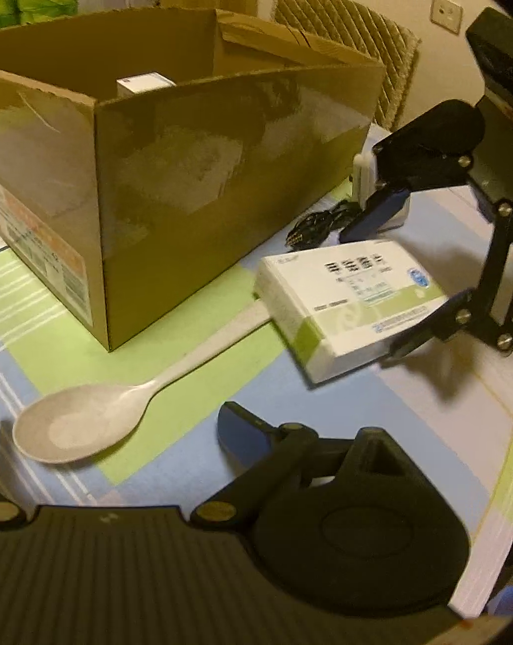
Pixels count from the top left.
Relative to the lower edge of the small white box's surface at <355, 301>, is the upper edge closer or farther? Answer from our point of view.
farther
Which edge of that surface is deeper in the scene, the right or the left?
the right edge
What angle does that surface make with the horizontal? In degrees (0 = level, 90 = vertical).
4 deg
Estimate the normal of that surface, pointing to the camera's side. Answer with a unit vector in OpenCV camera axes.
[0.19, -0.62, -0.76]
